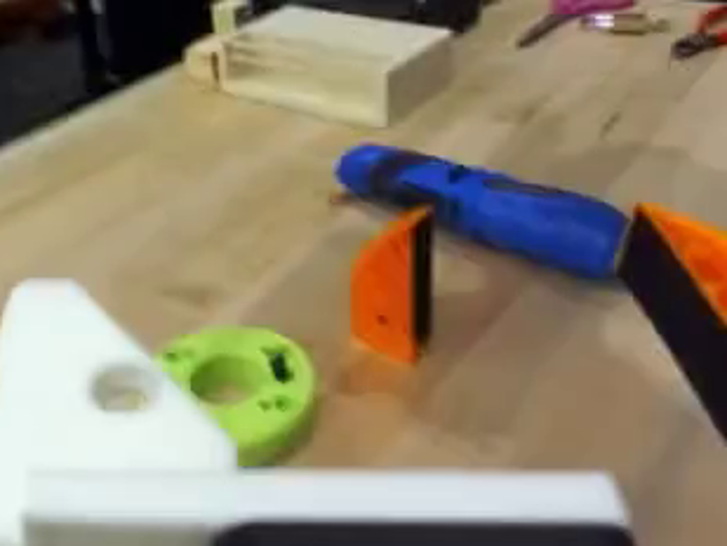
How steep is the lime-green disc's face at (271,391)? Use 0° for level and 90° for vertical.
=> 1°
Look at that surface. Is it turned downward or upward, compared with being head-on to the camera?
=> up
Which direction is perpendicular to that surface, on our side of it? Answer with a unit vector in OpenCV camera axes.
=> x=-0.01, y=-0.83, z=-0.56
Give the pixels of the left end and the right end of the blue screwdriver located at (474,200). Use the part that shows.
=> (340,155) and (621,250)
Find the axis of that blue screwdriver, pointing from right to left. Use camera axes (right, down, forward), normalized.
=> x=-0.75, y=-0.34, z=0.56
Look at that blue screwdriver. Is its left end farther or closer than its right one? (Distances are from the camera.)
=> farther
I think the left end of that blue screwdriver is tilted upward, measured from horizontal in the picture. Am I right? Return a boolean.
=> true
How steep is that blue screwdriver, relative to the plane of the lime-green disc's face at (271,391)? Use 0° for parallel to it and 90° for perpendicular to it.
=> 1°
